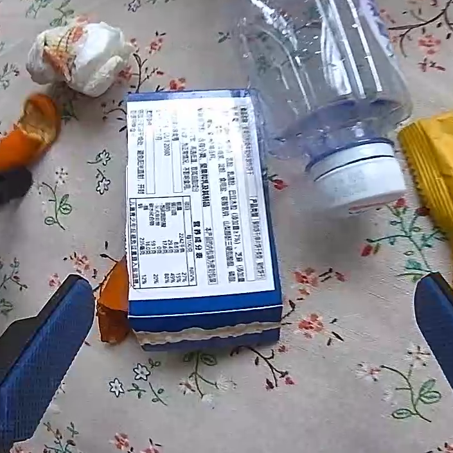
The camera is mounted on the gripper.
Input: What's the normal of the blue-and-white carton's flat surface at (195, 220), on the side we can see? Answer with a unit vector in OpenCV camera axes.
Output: (0.05, -0.18, -0.98)
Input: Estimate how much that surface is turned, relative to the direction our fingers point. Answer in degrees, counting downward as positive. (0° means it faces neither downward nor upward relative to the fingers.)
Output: -34
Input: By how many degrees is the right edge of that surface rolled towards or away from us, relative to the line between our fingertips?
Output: 7° away.
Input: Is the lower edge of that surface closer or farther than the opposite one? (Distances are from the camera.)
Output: Closer.
